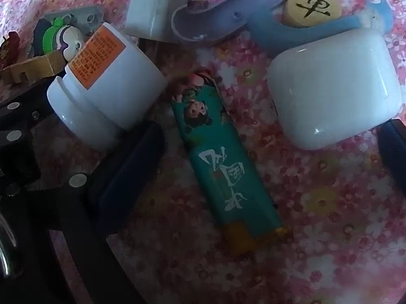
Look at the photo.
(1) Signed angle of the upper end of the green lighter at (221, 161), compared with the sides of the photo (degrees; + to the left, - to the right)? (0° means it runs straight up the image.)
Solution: 26
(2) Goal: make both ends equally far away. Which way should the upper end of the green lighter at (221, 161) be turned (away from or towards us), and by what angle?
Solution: Turn it towards us by 18°
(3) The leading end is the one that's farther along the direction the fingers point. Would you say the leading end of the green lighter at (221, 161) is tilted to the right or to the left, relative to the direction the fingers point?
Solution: Left
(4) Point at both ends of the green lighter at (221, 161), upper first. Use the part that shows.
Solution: (184, 74) and (265, 244)
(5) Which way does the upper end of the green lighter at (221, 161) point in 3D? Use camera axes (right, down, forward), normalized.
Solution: (-0.36, -0.87, 0.33)
